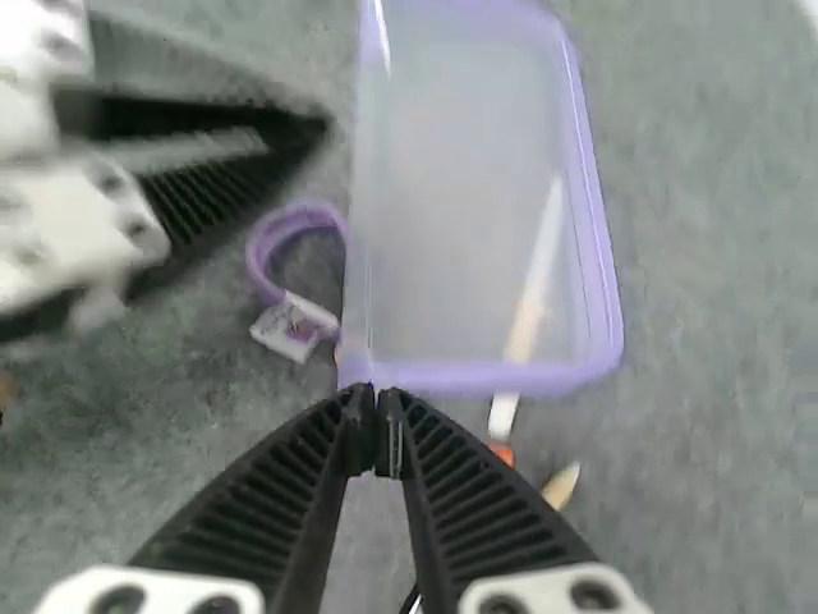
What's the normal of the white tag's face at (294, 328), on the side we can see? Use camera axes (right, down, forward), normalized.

(0.20, -0.17, -0.96)

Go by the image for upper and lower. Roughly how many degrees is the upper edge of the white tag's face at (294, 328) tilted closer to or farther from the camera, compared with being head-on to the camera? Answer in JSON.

{"direction": "farther", "degrees": 8}

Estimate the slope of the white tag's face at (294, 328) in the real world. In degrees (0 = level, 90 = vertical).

1 deg

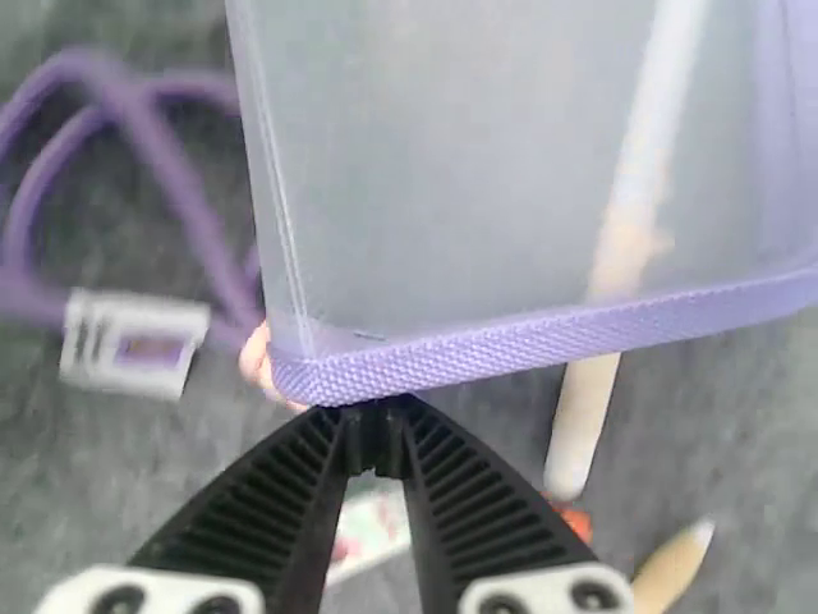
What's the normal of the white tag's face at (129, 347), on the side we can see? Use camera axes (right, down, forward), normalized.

(0.07, 0.15, -0.99)

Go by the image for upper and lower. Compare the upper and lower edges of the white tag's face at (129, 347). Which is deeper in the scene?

The lower edge

